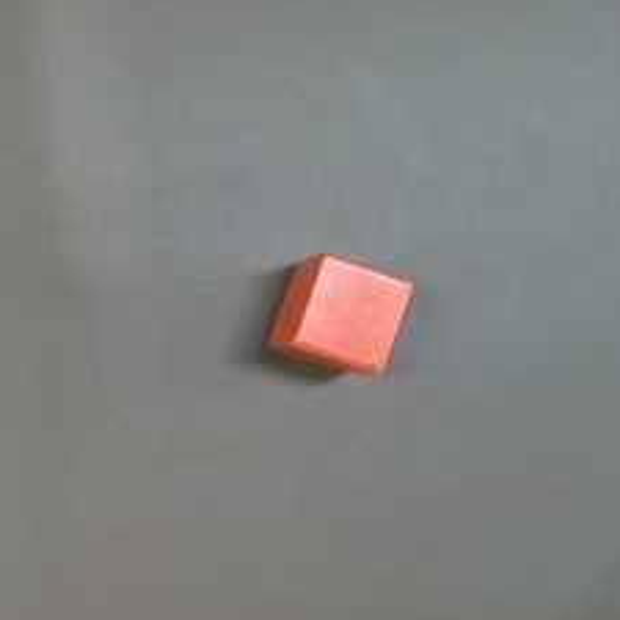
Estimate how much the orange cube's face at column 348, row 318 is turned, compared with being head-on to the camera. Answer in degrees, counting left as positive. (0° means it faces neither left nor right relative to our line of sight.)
-19
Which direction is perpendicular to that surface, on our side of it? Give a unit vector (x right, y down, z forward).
(0.30, -0.05, -0.95)
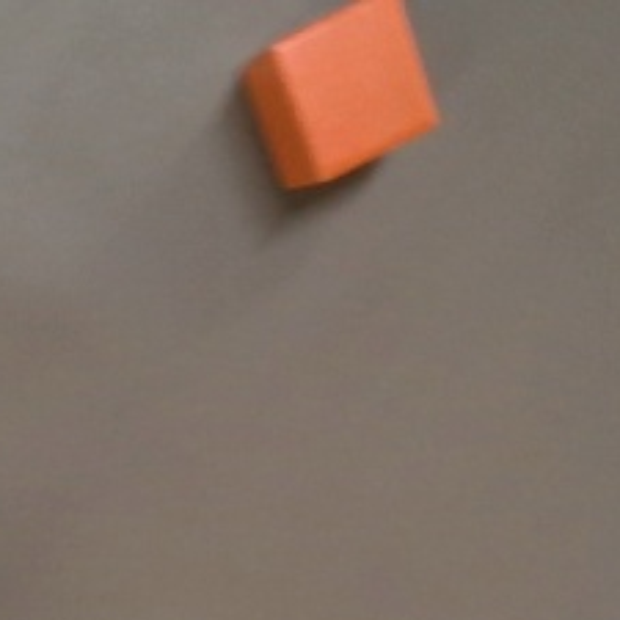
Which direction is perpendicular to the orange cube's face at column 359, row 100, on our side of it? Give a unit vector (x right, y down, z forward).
(0.29, 0.03, -0.96)
